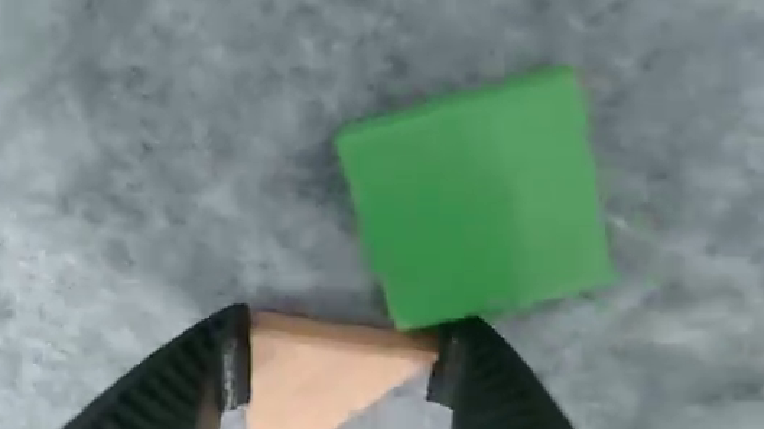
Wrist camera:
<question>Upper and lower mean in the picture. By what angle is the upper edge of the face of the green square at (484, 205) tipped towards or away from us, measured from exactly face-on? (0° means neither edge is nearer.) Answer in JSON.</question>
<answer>{"direction": "towards", "degrees": 21}</answer>
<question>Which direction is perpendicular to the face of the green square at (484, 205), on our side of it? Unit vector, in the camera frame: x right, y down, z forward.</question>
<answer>x=-0.02, y=0.36, z=-0.93</answer>
